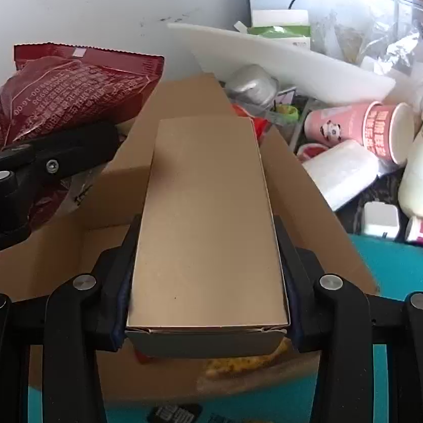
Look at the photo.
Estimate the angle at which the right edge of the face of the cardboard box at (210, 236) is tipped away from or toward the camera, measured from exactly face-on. Toward the camera by 3 degrees
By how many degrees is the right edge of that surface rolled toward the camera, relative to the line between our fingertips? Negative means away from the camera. 3
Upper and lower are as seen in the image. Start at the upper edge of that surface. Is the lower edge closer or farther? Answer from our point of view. Closer
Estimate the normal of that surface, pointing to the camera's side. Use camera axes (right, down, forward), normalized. (-0.04, -0.62, -0.79)
